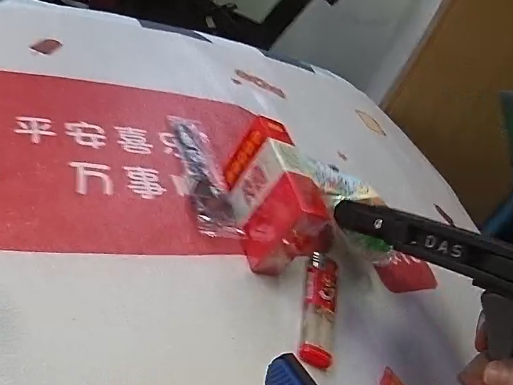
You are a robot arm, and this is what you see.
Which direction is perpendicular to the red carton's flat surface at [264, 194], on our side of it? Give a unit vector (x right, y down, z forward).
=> x=-0.79, y=-0.18, z=-0.58
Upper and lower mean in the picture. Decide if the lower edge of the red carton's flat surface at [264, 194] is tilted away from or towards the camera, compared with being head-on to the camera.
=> towards the camera
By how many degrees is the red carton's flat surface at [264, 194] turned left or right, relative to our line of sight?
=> 53° left
